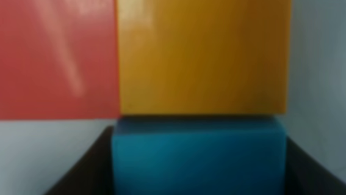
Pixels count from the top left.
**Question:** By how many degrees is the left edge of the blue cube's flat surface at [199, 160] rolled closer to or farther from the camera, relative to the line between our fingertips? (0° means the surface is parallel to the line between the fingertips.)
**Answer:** 1 degree farther from the camera.

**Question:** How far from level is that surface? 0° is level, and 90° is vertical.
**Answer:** 2 degrees.

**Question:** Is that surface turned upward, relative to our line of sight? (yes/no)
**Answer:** No.

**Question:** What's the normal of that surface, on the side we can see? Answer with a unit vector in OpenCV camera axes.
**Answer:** x=0.02, y=0.33, z=-0.95

